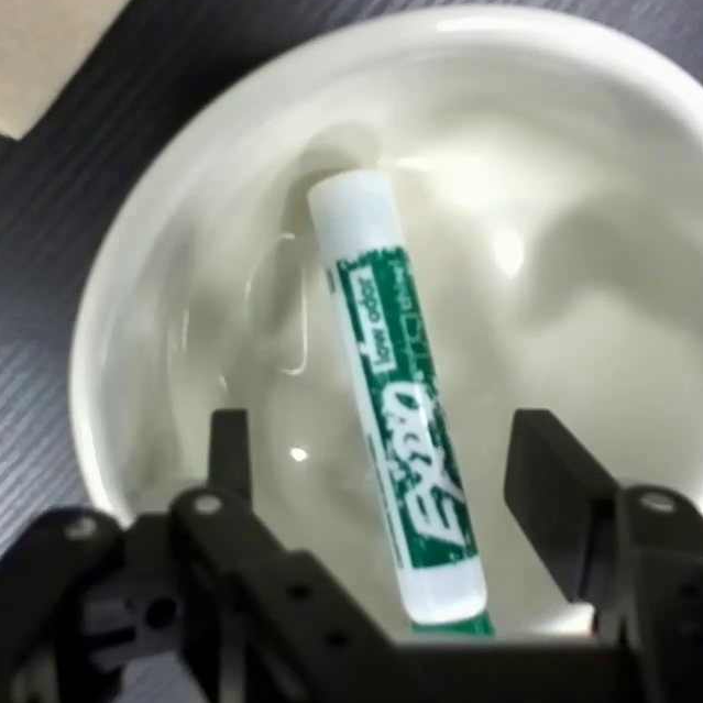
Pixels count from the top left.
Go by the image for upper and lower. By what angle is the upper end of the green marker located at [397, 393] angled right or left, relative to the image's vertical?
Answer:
left by 13 degrees
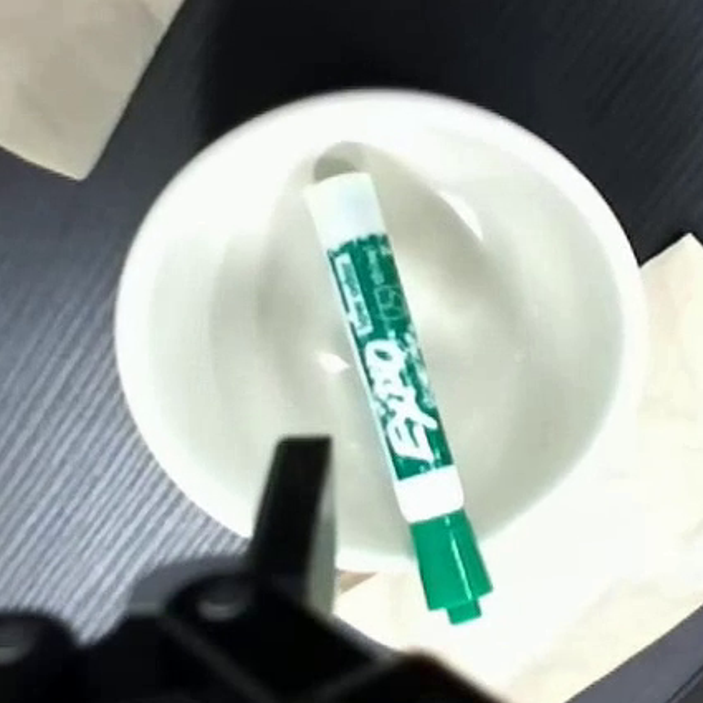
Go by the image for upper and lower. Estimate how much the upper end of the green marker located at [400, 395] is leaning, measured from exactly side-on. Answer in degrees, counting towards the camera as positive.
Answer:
7
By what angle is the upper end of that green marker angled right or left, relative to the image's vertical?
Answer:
left by 17 degrees
